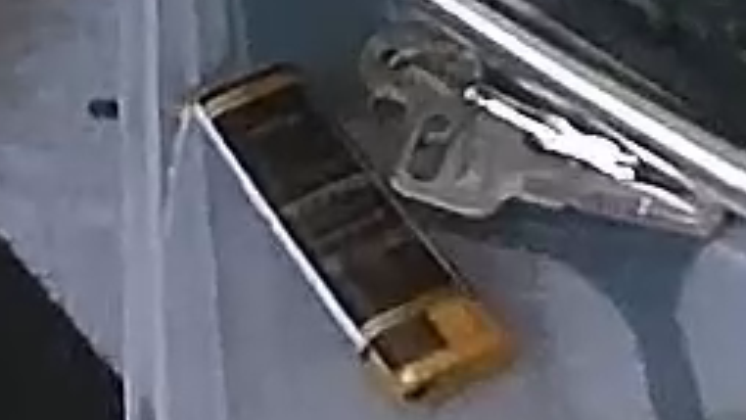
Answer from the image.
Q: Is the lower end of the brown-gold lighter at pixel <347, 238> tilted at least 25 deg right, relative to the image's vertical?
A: Yes
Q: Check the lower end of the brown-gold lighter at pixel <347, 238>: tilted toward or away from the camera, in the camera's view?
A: Toward the camera
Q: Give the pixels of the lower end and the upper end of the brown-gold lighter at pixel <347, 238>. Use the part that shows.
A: <469, 389> and <232, 80>
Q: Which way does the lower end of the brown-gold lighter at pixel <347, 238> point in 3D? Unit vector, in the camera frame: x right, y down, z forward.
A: [0.49, 0.71, -0.50]
